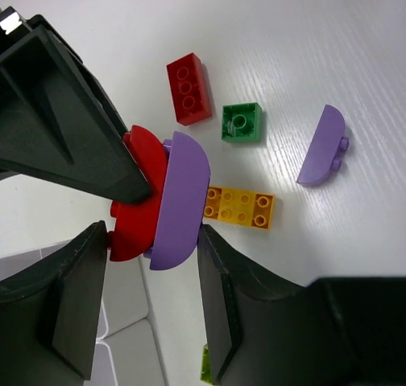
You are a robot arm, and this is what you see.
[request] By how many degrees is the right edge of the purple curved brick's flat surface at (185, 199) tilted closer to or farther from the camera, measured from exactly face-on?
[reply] Farther from the camera by 4 degrees.
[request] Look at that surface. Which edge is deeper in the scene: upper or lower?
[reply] The lower edge.
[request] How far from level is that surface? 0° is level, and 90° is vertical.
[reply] 34 degrees.
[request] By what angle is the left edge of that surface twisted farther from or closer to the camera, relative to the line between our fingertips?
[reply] 0 degrees.
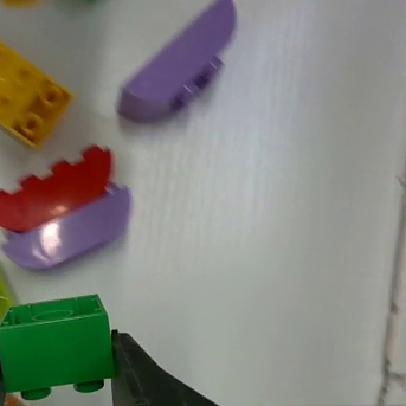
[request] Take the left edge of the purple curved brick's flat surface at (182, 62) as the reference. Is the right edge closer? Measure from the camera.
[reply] No.
